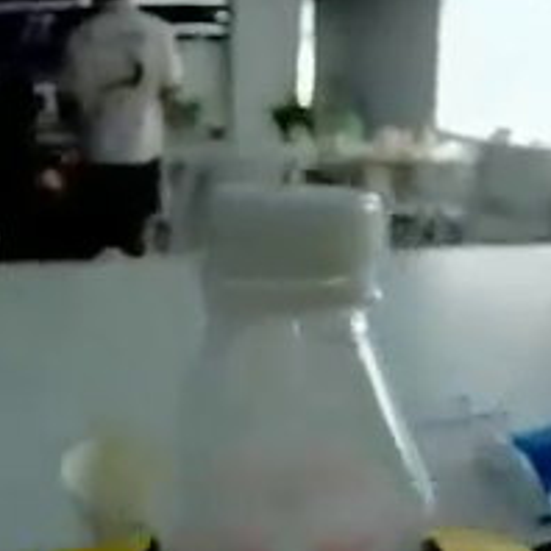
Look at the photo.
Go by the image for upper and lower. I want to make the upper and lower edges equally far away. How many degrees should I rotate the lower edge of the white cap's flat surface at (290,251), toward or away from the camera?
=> Turn it toward the camera by 4 deg
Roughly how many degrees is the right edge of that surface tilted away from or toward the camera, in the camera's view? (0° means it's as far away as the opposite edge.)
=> Toward by 2 deg
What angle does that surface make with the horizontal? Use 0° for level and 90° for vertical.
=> 80 deg
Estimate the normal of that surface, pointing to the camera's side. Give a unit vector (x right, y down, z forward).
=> x=-0.06, y=0.10, z=-0.99
